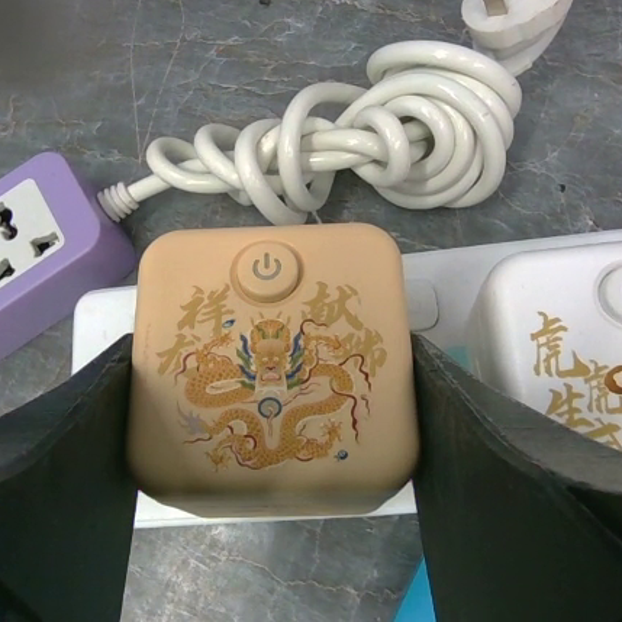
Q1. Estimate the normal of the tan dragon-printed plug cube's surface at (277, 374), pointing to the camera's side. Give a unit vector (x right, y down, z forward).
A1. x=0.01, y=-0.35, z=-0.94

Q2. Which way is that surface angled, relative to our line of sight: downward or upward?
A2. Up.

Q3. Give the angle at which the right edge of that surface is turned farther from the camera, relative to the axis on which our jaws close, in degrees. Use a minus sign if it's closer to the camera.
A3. -2

